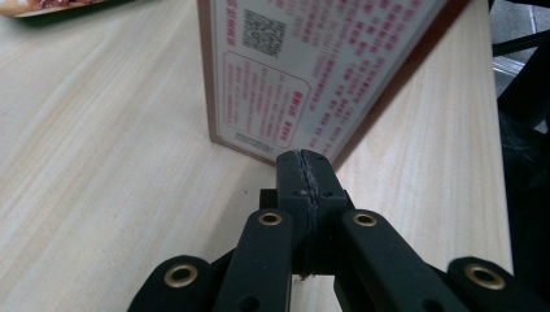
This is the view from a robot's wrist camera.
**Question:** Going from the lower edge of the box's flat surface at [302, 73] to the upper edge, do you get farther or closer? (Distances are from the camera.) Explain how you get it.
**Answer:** Normal (right, down, forward): [-0.33, 0.80, -0.51]
Result: closer

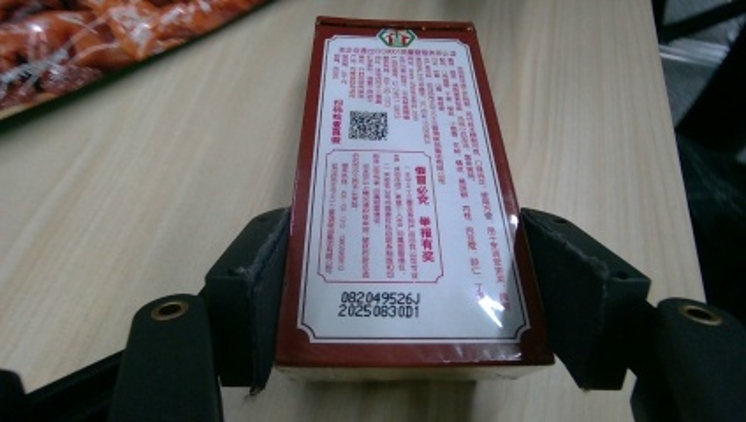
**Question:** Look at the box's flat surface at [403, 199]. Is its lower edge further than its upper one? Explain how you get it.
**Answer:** Normal (right, down, forward): [0.05, -0.52, -0.86]
Result: nope

